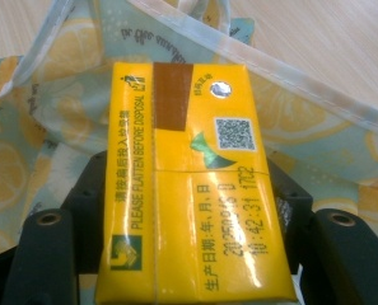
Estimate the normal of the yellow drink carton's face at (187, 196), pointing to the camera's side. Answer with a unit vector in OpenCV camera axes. [0.05, -0.42, -0.91]
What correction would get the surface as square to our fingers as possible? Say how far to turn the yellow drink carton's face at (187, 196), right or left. Turn it 6 degrees right.
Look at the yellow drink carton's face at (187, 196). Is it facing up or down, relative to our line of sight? Up.
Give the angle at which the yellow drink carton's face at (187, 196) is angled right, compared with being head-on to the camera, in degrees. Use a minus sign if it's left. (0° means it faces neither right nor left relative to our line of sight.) 3
